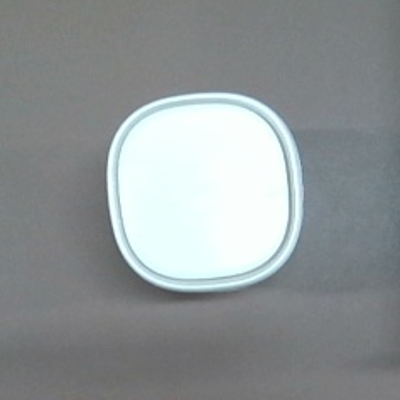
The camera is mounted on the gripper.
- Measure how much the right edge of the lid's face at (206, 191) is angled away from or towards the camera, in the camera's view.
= towards by 4 deg
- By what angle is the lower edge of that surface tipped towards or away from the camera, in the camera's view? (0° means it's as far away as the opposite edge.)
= towards by 5 deg
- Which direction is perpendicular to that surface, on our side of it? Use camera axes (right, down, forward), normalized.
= (-0.07, -0.07, -0.99)
